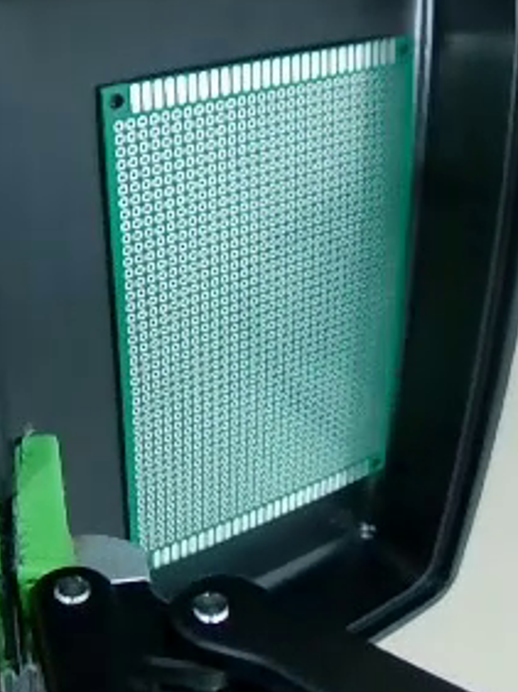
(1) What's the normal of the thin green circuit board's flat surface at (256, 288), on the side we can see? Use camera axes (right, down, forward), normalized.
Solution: [0.55, 0.44, -0.71]
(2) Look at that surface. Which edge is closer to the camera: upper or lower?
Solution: the upper edge
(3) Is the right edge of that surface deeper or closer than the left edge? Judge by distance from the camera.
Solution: deeper
